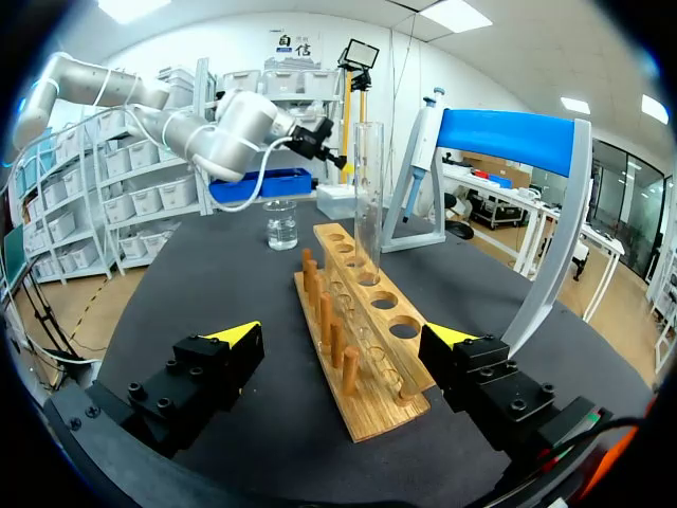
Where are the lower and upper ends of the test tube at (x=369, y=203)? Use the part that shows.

(x=366, y=285) and (x=368, y=122)

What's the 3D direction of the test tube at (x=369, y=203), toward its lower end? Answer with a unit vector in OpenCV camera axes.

(0.04, 0.87, 0.49)

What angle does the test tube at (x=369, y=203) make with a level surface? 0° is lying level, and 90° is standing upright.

87°.

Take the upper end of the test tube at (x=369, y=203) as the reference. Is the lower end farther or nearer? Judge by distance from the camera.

Farther.

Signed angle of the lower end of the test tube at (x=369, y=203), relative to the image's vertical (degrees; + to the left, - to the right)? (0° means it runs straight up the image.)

1

